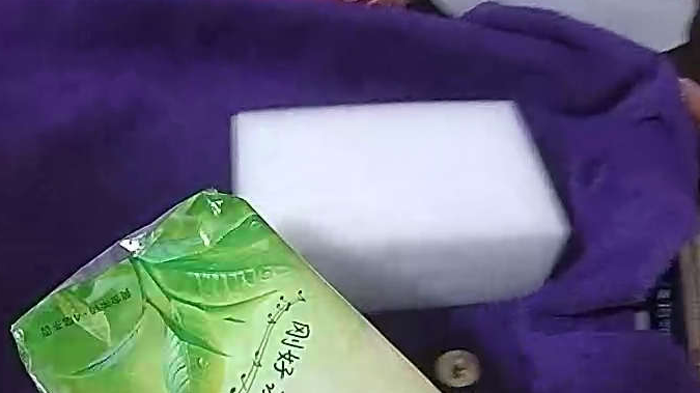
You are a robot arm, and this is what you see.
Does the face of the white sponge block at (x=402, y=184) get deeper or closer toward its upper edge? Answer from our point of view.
Deeper.
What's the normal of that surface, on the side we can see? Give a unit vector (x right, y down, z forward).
x=0.06, y=-0.64, z=-0.77
